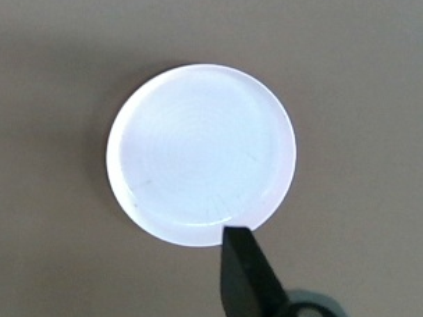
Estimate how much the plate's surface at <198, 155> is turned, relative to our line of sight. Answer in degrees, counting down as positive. 21
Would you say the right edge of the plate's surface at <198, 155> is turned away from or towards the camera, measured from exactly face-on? away
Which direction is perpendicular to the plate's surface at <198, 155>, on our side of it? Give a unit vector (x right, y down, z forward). [0.20, 0.35, -0.91]
